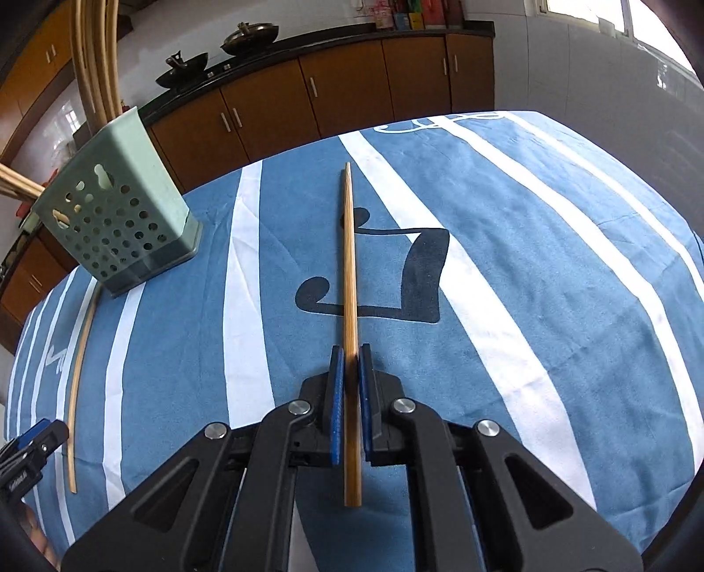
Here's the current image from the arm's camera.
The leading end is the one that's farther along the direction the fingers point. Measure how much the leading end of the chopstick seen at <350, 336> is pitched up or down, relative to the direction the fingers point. 37° up
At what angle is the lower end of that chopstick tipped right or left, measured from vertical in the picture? 1° right
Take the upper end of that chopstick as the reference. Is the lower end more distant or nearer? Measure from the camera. nearer
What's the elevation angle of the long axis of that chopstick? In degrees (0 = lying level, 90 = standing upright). 1°
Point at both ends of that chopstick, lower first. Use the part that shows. <354, 507> and <347, 162>
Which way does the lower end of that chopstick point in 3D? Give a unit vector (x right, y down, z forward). (0.02, 0.79, -0.61)
